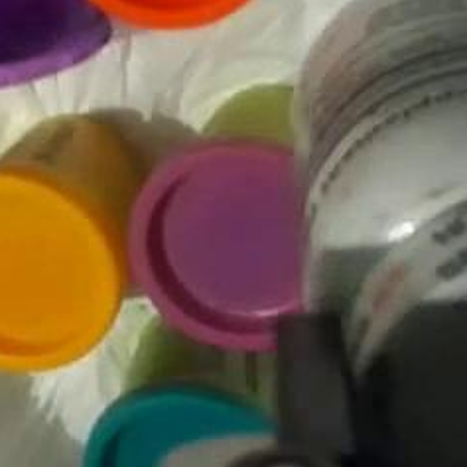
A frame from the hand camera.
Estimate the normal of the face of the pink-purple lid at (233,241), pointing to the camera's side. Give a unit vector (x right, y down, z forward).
[-0.22, 0.43, -0.88]
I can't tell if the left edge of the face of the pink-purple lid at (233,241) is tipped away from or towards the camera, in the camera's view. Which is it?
Away from the camera.
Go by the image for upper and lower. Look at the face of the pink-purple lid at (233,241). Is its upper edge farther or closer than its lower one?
Closer.
